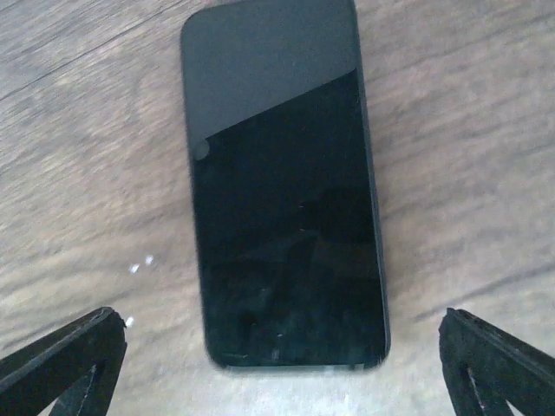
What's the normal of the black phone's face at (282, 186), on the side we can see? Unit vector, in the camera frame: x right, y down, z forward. x=-0.18, y=-0.01, z=-0.98
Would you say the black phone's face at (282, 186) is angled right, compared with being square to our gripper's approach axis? Nope
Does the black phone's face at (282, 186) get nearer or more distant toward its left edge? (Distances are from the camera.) More distant
